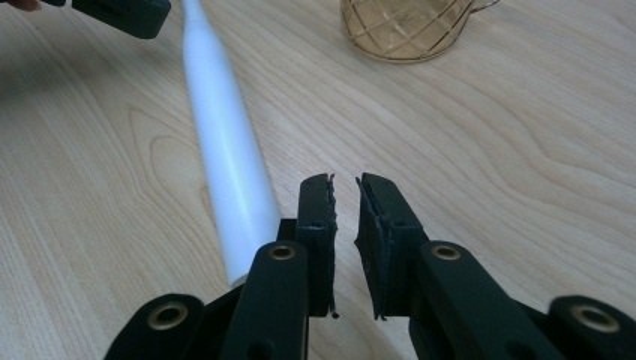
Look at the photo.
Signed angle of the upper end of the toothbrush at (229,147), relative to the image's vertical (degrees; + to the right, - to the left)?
-15
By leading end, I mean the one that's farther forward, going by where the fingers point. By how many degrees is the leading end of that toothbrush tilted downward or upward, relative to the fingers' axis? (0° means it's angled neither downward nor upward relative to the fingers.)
45° up
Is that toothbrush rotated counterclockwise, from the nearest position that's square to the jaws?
yes
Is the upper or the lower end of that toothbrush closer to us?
lower
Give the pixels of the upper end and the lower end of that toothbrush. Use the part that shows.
(189,0) and (264,277)
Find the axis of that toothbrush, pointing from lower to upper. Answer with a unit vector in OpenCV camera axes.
x=-0.33, y=-0.84, z=0.43
